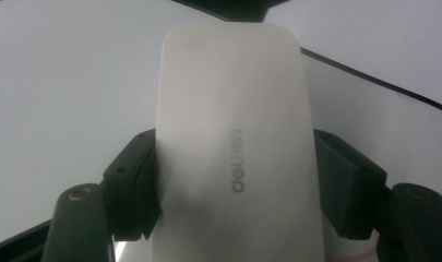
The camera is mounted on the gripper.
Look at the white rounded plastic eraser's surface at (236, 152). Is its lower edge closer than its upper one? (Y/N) Y
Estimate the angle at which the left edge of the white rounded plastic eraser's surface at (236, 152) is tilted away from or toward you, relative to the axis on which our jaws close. 0 degrees
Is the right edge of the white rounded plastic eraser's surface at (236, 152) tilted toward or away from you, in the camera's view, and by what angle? 6 degrees away from me
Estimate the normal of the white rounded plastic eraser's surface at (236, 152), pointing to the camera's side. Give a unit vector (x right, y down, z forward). [0.05, -0.25, -0.97]
